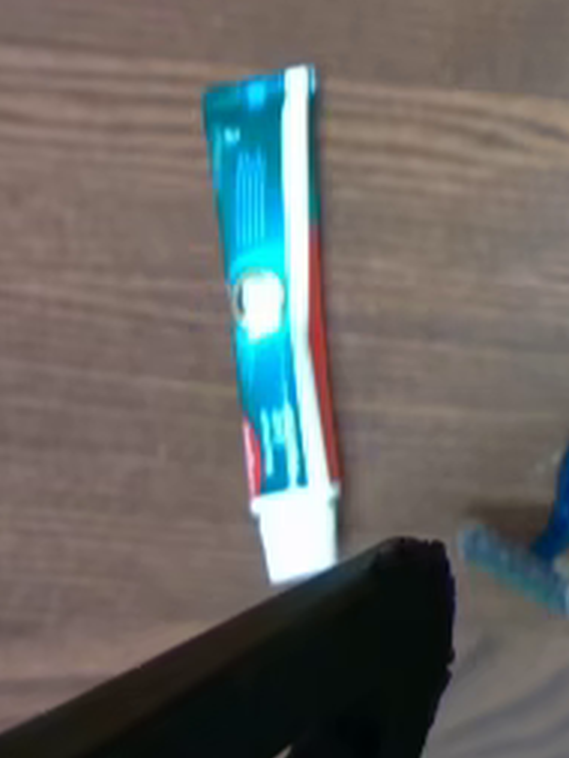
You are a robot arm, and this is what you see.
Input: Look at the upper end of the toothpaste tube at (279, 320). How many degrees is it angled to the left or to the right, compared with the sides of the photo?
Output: 5 deg to the left
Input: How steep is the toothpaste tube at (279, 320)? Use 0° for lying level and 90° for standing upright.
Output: 3 deg
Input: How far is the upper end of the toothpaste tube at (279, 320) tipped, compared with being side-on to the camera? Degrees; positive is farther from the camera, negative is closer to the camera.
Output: 11
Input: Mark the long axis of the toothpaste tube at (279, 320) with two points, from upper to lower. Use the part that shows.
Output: (257, 66) and (303, 576)
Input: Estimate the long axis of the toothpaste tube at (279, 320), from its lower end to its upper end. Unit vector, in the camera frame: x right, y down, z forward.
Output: (-0.11, -0.99, 0.13)
